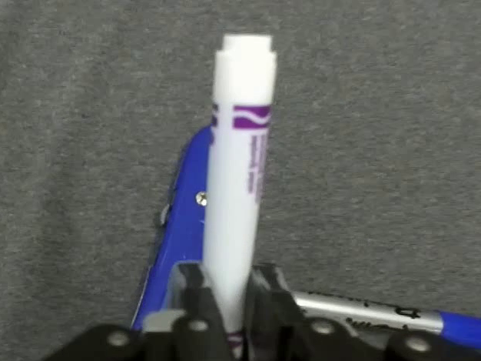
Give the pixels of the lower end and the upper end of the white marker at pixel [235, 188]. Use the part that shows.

[220, 332] and [251, 35]

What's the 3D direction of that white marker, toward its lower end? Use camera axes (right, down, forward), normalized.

(-0.09, 0.97, 0.22)

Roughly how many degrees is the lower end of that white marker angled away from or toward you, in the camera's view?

14° away

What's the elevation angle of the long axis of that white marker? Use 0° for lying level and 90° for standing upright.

40°

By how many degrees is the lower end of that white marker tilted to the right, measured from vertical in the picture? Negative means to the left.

-6

